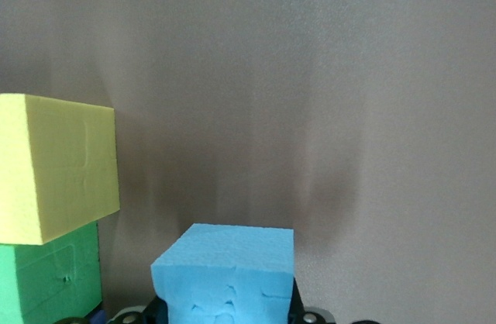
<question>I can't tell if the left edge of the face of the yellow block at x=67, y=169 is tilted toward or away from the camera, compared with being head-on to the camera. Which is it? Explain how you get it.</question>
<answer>Normal (right, down, forward): (0.99, 0.01, -0.11)
Result: toward the camera</answer>
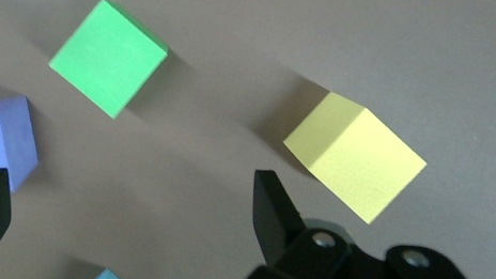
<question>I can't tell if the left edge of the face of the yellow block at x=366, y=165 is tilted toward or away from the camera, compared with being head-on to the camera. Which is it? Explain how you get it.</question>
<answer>Normal (right, down, forward): (0.20, 0.29, -0.94)
Result: toward the camera</answer>
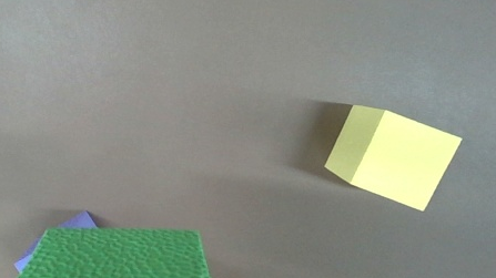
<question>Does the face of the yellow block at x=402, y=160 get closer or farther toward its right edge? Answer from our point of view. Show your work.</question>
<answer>Normal (right, down, forward): (0.14, 0.14, -0.98)
Result: farther</answer>
